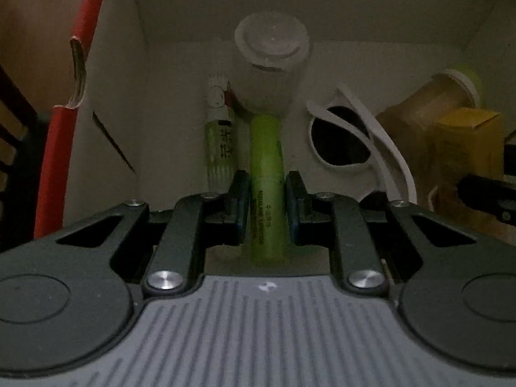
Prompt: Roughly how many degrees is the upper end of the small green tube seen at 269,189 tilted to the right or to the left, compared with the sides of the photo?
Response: 4 degrees left

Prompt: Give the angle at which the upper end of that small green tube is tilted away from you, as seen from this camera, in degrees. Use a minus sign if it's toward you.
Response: 36

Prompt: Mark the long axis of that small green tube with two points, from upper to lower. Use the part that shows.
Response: 264,115 and 273,264

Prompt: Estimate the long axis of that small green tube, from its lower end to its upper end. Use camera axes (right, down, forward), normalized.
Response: x=-0.03, y=-0.83, z=0.55

